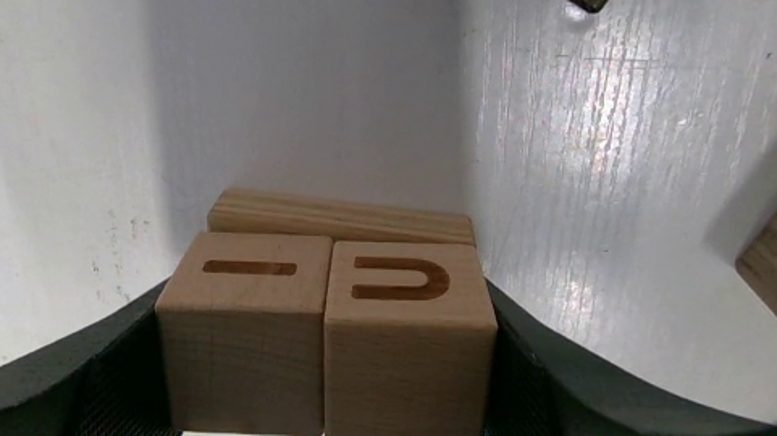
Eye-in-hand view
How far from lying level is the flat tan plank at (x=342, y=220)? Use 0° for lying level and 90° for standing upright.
2°
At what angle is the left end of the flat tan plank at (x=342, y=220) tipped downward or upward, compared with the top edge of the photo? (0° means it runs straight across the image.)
6° upward
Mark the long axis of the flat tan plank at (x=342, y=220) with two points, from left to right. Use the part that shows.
(x=208, y=207) and (x=475, y=233)
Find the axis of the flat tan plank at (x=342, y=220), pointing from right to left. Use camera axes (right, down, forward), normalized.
(-0.99, -0.10, -0.05)
